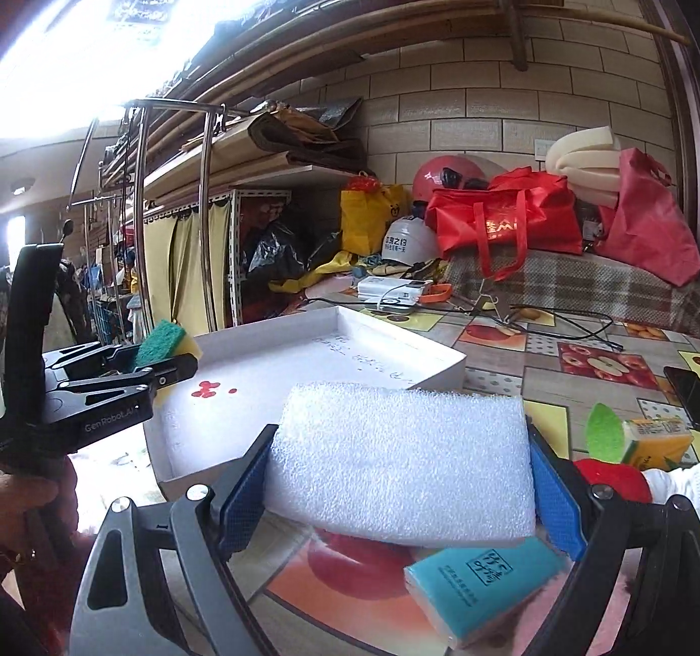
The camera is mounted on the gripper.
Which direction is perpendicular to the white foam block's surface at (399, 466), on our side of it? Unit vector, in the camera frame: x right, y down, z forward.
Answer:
x=-0.13, y=-0.69, z=-0.71
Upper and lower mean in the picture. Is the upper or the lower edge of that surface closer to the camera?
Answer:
The lower edge
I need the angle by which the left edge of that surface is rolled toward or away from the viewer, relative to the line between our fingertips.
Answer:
Away from the viewer by 1 deg
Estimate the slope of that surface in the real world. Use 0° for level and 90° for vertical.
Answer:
25 deg
